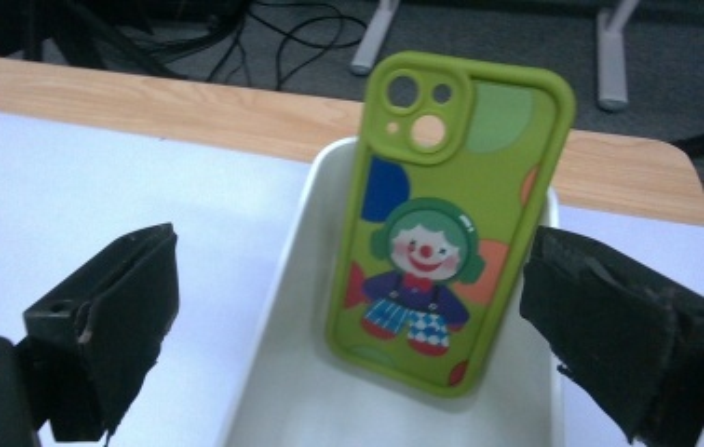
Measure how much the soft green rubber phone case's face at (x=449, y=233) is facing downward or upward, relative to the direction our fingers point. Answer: 2° down
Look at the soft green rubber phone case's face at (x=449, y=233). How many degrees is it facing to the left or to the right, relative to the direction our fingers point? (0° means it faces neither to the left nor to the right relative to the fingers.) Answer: 22° left
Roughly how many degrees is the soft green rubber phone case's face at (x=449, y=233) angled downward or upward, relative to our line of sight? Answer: 20° down
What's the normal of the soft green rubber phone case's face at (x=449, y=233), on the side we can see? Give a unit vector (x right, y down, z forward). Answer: (-0.27, 0.32, -0.91)
